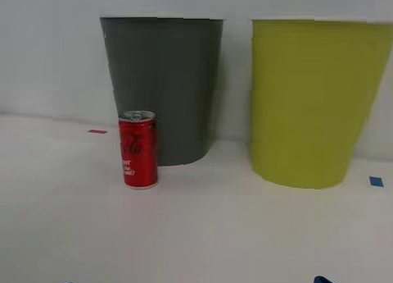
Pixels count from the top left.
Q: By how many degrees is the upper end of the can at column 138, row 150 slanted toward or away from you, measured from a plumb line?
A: 0°.
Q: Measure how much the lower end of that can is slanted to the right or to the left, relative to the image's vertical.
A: 6° to the right.
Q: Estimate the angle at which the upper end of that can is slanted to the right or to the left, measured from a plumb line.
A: 2° to the left.
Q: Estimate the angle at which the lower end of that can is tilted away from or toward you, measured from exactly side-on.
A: 20° away from me.
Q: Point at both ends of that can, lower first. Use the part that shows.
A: column 142, row 188 and column 134, row 111
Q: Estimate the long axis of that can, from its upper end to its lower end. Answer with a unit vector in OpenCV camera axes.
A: x=0.01, y=0.94, z=0.33
